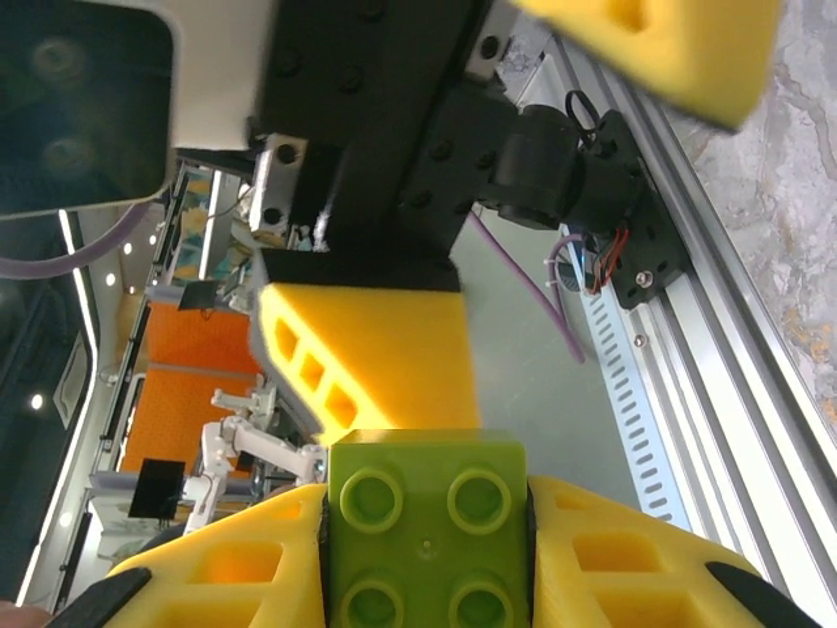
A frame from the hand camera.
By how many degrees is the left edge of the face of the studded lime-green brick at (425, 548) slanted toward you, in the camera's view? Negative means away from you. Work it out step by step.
Normal (right, down, forward): x=-0.06, y=-0.16, z=-0.99
Result: -3
